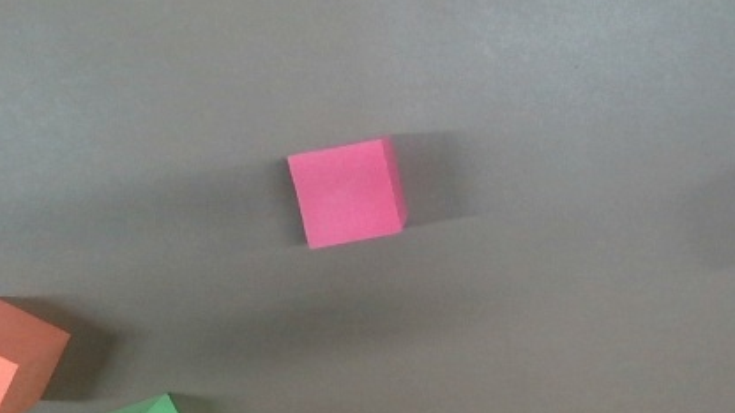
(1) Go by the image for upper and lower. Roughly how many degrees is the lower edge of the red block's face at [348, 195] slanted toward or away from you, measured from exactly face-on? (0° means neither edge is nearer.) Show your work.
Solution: Normal (right, down, forward): [-0.16, 0.12, -0.98]
Result: 6 deg away.
